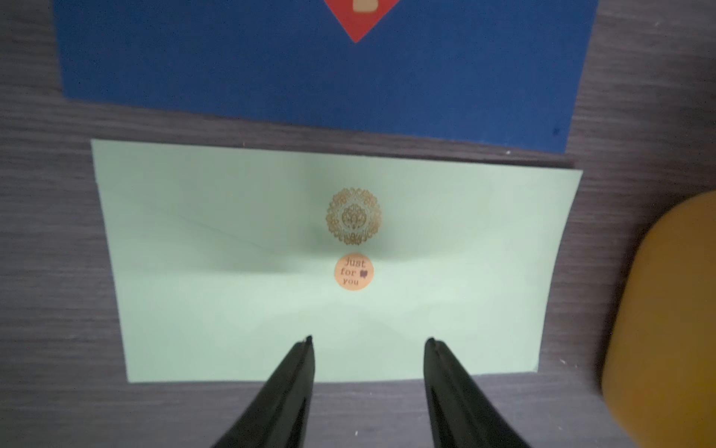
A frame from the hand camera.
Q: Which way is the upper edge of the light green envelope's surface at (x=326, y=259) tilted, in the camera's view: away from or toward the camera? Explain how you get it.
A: Normal (right, down, forward): x=0.08, y=0.24, z=-0.97
Result: toward
